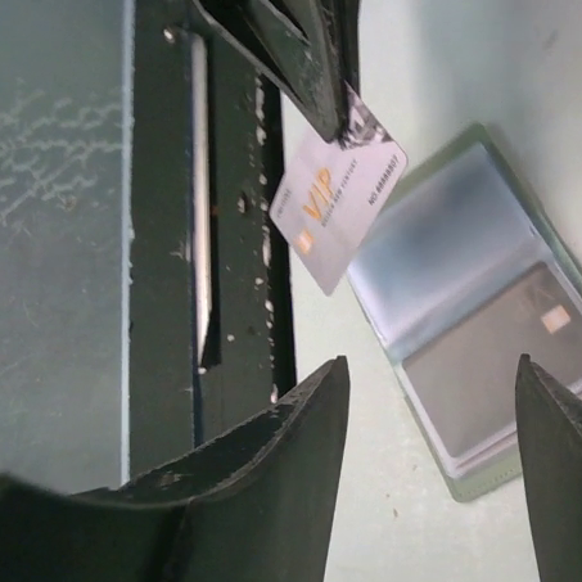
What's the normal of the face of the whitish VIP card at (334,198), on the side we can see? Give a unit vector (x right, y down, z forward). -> (-0.82, 0.23, -0.53)
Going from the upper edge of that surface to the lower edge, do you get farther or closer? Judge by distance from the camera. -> farther
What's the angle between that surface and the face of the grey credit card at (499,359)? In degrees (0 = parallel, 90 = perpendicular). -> 28°
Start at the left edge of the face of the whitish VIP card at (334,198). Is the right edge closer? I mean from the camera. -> yes
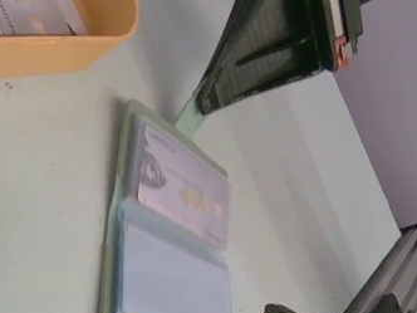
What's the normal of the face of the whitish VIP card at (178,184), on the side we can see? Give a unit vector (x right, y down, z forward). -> (0.79, -0.37, -0.49)
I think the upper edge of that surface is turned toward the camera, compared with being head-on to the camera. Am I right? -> no
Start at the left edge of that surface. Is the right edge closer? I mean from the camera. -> no
